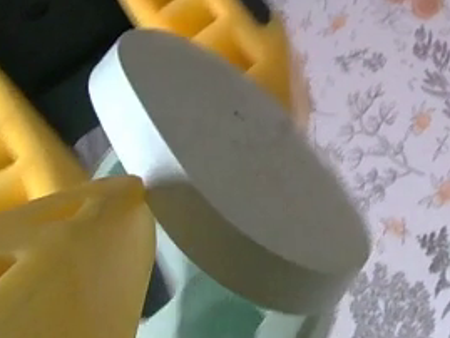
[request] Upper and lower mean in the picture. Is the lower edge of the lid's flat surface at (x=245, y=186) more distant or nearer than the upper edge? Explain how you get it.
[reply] Normal (right, down, forward): x=0.60, y=-0.63, z=-0.49
Result: Nearer.
